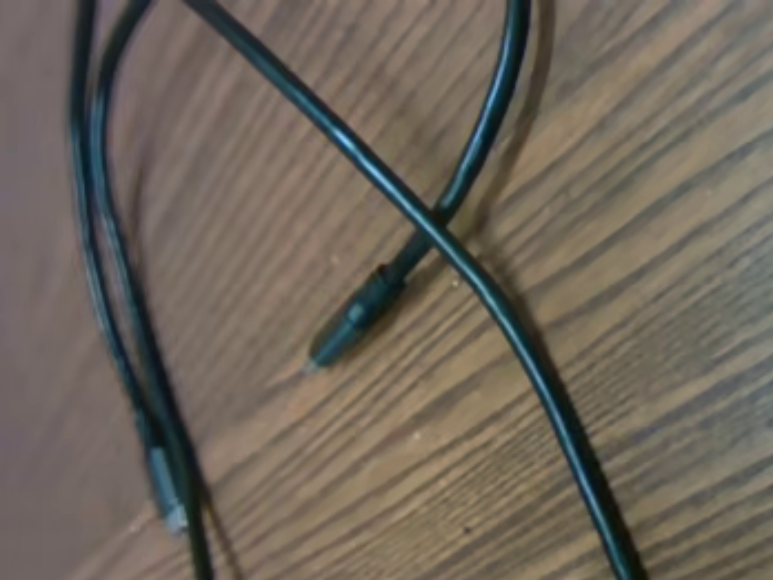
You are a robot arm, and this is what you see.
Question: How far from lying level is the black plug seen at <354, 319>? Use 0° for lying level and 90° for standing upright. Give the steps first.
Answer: Ends: upper <398, 272>; lower <309, 367>
Axis, lower to upper (right, down, forward): x=0.54, y=-0.61, z=-0.59
Up: x=-0.79, y=-0.12, z=-0.60
Result: 0 deg.

